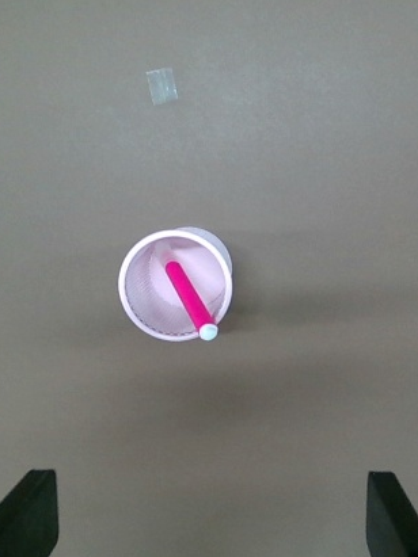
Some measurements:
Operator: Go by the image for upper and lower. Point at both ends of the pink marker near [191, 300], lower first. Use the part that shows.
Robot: [213, 338] and [169, 261]
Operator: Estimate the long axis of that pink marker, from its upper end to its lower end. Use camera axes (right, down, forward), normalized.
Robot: x=0.36, y=0.55, z=-0.75
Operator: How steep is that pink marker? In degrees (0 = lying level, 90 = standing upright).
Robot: 54 degrees
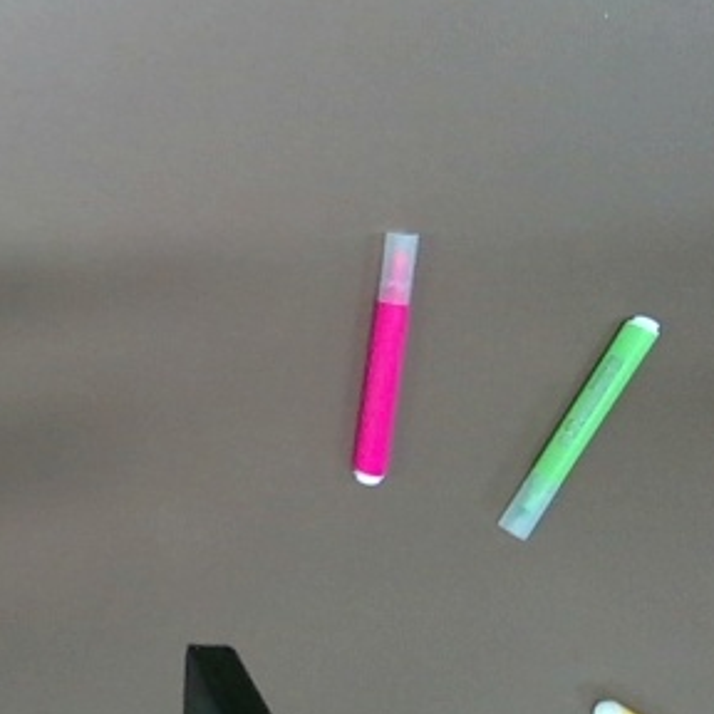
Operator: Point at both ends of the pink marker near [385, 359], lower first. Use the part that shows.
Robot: [368, 485] and [402, 233]
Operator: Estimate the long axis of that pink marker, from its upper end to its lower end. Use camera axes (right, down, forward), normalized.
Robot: x=-0.13, y=0.97, z=0.20
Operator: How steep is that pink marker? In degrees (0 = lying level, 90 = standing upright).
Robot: 2 degrees
